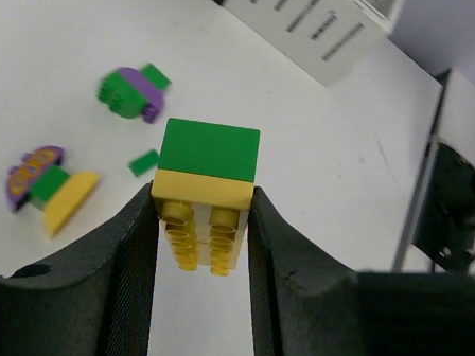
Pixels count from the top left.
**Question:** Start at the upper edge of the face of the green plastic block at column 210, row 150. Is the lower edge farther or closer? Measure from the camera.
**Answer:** closer

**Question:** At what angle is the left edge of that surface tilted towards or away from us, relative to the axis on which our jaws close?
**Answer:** towards by 1°

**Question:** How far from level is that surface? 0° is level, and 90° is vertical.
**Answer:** 23°

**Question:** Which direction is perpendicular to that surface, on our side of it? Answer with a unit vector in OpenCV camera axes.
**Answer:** x=0.05, y=-0.40, z=-0.91

